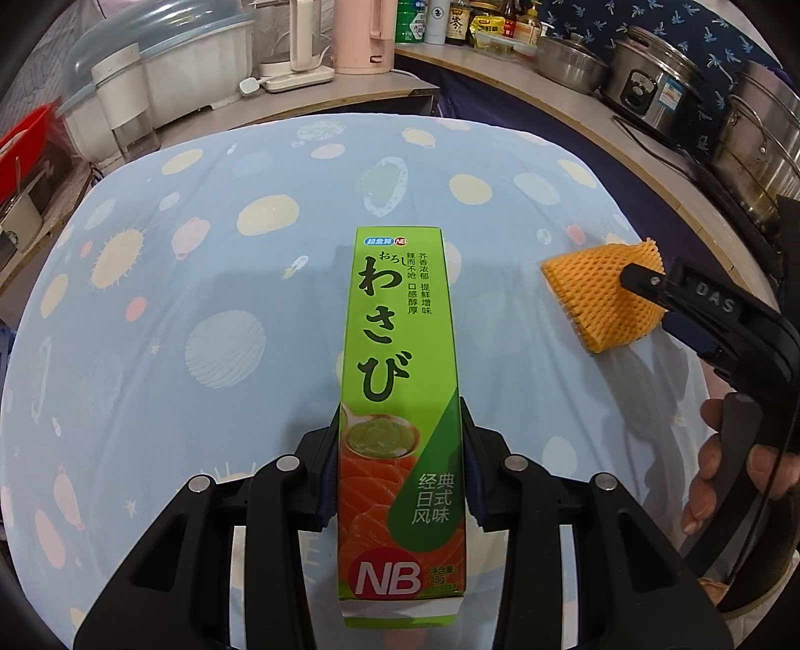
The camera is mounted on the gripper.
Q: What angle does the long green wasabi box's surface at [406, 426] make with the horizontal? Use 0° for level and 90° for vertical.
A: 3 degrees
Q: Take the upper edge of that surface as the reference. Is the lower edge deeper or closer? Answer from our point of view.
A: Closer
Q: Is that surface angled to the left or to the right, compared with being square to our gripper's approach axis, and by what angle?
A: To the right by 2 degrees
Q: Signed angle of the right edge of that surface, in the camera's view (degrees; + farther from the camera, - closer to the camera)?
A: 3
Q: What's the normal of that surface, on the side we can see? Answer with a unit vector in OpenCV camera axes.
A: (0.04, -0.49, -0.87)
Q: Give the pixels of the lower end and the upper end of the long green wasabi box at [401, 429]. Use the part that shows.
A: [406, 628] and [397, 225]
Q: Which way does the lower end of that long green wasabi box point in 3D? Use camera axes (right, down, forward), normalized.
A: (0.02, 0.87, -0.49)
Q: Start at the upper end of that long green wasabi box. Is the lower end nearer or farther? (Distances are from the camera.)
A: Nearer
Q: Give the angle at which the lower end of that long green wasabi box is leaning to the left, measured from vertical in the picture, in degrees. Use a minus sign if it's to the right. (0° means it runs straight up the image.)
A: -1
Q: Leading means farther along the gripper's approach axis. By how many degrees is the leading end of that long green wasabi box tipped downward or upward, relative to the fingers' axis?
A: Upward by 45 degrees
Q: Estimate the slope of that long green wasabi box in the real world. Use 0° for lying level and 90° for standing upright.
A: 1 degree
